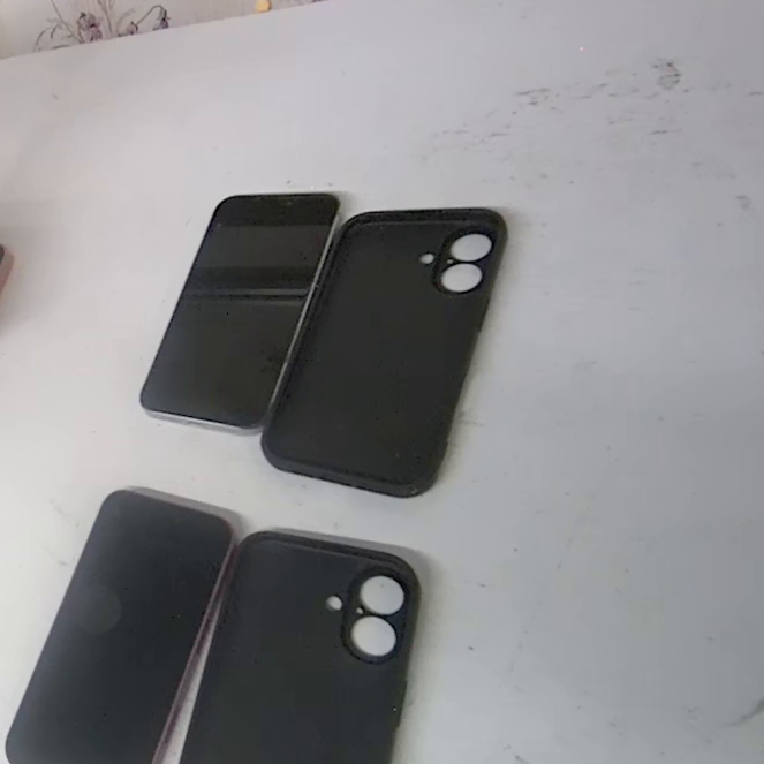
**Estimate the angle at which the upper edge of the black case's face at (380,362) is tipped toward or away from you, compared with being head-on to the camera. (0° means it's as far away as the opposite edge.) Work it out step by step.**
Normal (right, down, forward): x=-0.09, y=-0.55, z=-0.83
Result: away by 34 deg

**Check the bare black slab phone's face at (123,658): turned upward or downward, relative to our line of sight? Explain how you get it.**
Normal (right, down, forward): x=-0.10, y=-0.52, z=-0.85
Result: up

